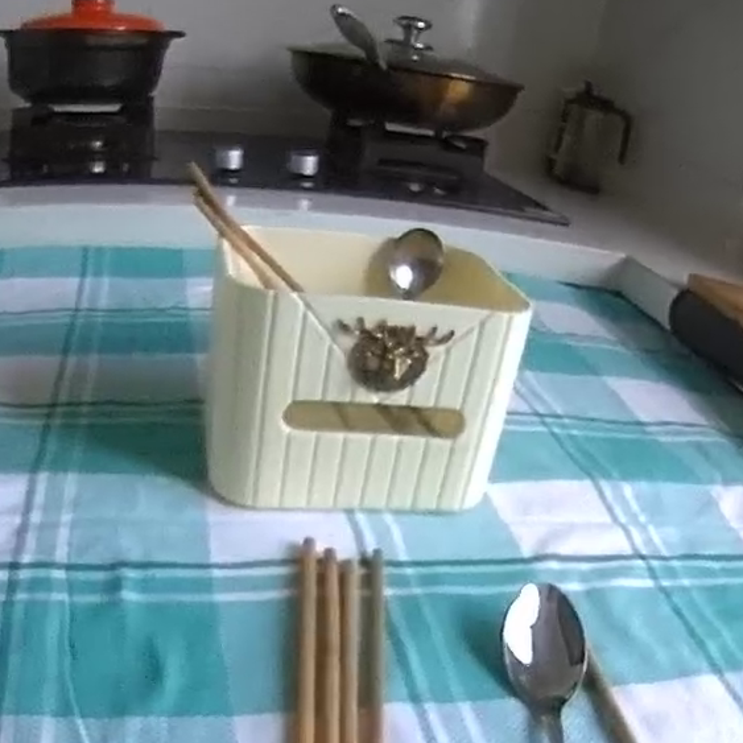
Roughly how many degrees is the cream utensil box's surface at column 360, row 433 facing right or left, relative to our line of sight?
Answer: right by 13 degrees
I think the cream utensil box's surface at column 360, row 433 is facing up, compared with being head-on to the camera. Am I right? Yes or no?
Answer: no
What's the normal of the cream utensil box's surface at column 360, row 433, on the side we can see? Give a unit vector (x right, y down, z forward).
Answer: (0.20, 0.43, -0.88)
